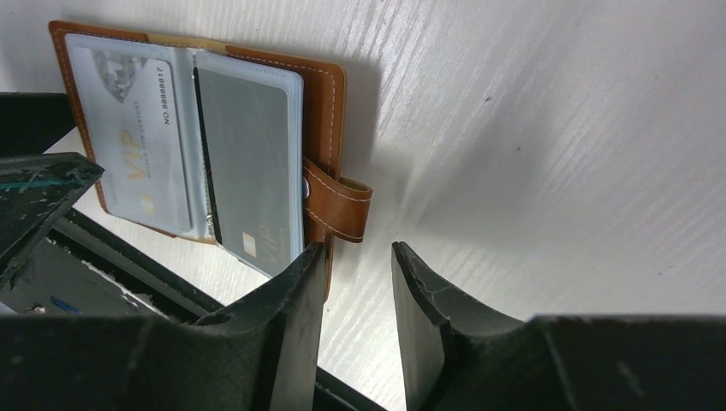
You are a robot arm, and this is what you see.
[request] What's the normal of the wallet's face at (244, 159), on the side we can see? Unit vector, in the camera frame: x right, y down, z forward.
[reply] x=-0.48, y=0.38, z=-0.79
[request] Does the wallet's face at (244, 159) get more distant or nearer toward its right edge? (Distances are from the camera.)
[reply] Nearer
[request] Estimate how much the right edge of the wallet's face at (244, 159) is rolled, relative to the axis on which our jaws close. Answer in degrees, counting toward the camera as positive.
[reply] 29
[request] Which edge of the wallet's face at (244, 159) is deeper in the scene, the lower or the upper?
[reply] Lower
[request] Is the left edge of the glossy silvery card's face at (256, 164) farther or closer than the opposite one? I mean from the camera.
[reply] Farther
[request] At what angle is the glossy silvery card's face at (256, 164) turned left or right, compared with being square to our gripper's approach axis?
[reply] Left by 34°
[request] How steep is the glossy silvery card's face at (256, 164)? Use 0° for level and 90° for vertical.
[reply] 11°
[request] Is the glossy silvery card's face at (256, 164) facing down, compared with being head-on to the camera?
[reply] Yes
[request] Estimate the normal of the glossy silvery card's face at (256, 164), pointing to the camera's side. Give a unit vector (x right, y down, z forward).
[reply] x=-0.52, y=0.36, z=-0.78
